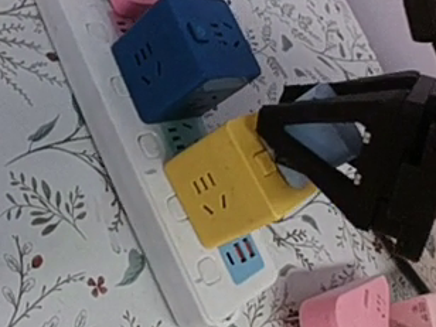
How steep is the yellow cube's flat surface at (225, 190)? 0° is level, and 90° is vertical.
88°
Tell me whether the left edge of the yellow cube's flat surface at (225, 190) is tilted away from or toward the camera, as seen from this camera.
away from the camera
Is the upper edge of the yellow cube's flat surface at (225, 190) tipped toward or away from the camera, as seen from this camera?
toward the camera
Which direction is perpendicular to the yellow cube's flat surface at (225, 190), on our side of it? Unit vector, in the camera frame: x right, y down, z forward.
(-0.58, 0.23, -0.78)
